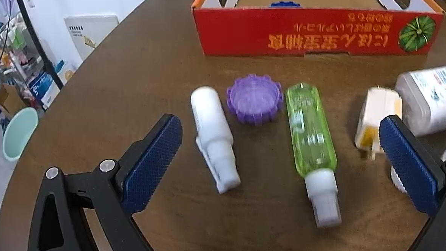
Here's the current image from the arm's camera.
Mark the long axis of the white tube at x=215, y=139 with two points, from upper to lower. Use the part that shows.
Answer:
x=202, y=86 and x=230, y=191
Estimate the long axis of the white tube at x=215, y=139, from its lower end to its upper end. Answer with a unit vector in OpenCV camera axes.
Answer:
[-0.22, -0.85, 0.47]
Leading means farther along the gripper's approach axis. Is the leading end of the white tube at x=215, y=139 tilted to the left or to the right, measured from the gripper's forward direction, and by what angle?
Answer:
24 degrees to the left.
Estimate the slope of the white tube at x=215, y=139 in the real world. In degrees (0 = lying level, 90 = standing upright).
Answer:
8 degrees.
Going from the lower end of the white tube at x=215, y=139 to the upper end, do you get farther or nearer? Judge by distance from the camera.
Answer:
Farther.
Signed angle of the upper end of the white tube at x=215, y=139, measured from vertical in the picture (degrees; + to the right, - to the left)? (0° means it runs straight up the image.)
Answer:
-15
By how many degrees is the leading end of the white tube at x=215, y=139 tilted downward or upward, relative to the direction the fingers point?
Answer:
29 degrees upward.
